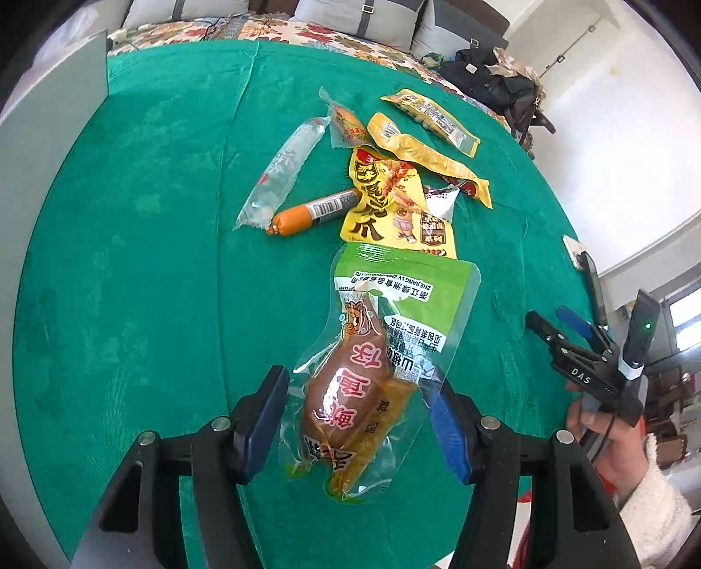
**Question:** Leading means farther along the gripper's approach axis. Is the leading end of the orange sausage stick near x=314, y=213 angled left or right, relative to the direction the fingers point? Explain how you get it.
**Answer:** Ends: right x=361, y=196; left x=267, y=232
Axis, left to right (right, down, forward): x=0.75, y=-0.44, z=0.49
Fingers: x=0.00, y=-0.20, z=0.98
Result: Right.

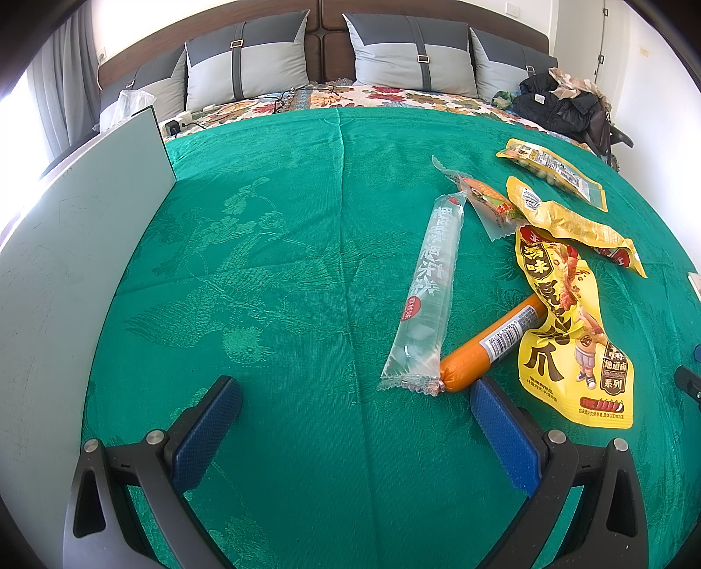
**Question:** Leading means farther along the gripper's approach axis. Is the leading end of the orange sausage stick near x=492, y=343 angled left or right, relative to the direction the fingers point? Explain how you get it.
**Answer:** Ends: right x=541, y=300; left x=441, y=383
Axis, left to right (right, down, forward): x=0.87, y=-0.41, z=0.29
Fingers: x=0.00, y=-0.20, z=0.98
Result: Right.

